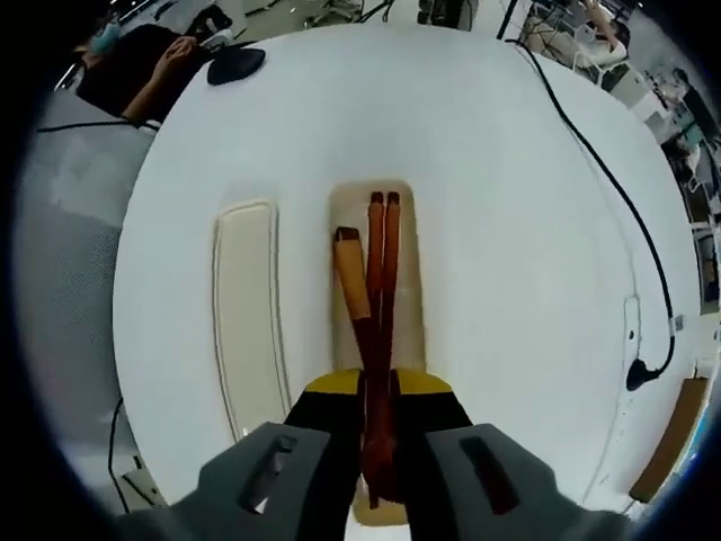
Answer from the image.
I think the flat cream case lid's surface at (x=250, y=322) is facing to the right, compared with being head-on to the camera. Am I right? no
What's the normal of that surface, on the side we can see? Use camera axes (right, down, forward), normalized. x=-0.08, y=-0.18, z=-0.98
